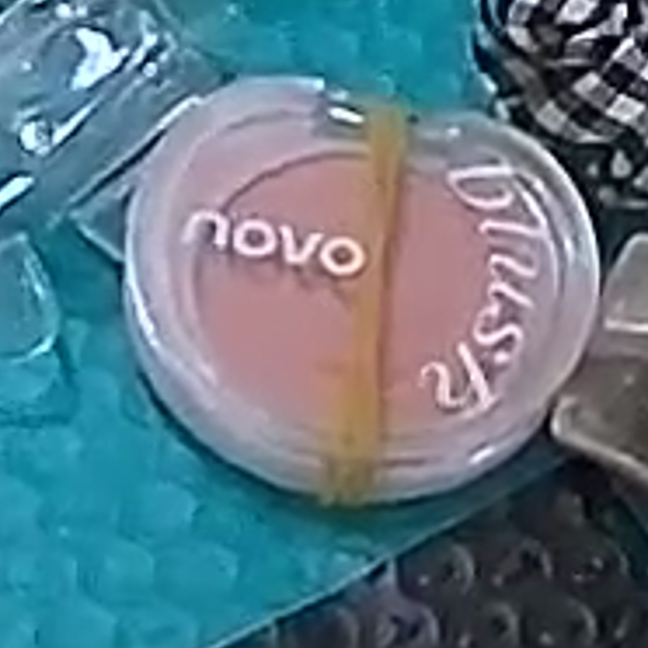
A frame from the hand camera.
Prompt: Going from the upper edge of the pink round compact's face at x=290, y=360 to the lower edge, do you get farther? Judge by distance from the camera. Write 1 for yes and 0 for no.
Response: 0

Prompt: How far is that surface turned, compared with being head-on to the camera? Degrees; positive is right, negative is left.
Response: 6

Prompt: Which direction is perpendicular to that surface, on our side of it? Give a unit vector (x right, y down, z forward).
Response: (0.10, -0.47, -0.87)

